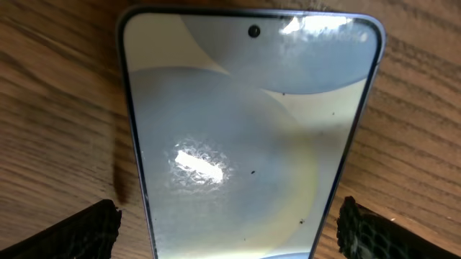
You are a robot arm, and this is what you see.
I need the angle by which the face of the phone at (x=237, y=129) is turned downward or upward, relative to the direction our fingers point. downward by 1°
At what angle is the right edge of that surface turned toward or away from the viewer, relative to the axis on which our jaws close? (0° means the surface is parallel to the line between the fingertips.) away from the viewer by 3°
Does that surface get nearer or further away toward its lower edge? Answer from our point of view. further away
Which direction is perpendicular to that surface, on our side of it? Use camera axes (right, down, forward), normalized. x=0.04, y=0.46, z=-0.89
